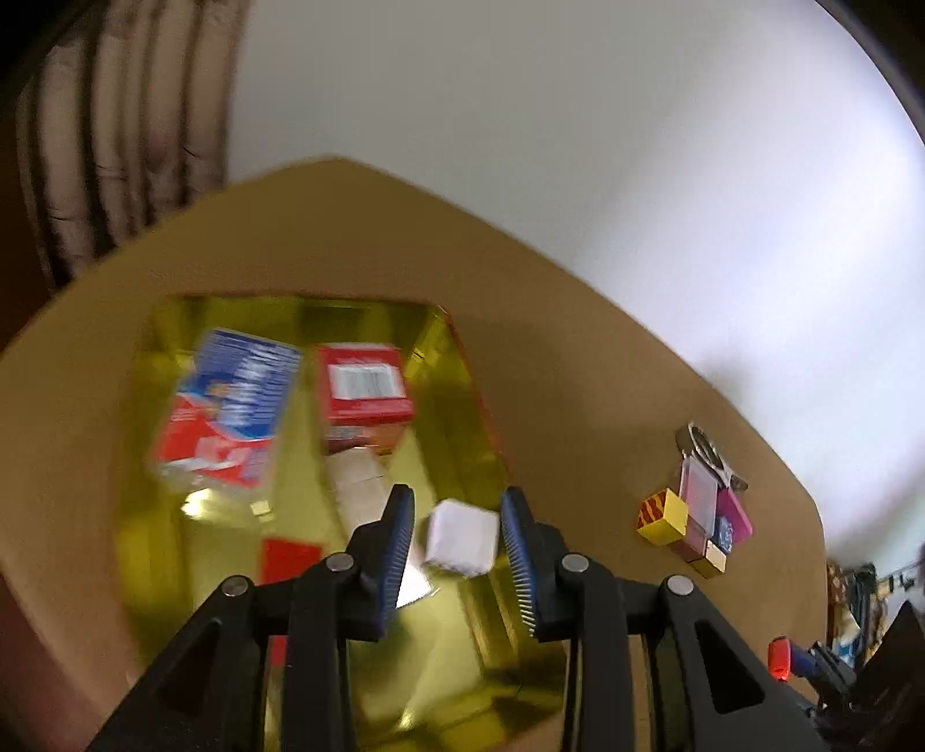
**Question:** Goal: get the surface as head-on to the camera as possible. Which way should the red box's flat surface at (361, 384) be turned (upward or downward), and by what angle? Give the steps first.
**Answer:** Normal (right, down, forward): [0.40, -0.54, -0.74]
Result: Turn it down by 32 degrees.

